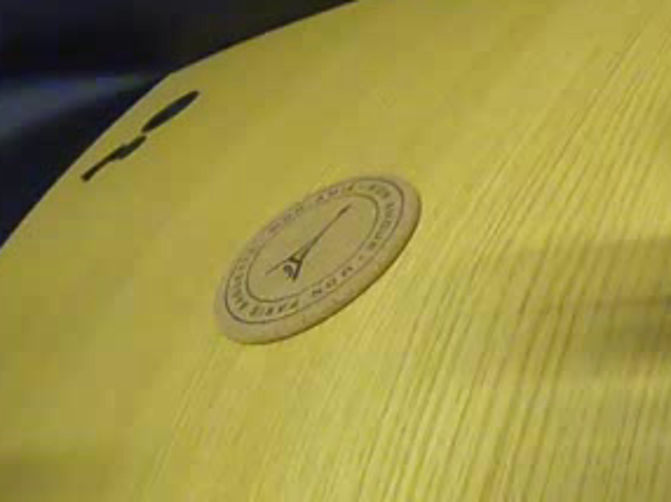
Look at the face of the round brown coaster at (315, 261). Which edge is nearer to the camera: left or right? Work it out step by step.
Normal (right, down, forward): (-0.51, -0.68, -0.52)
Result: the right edge
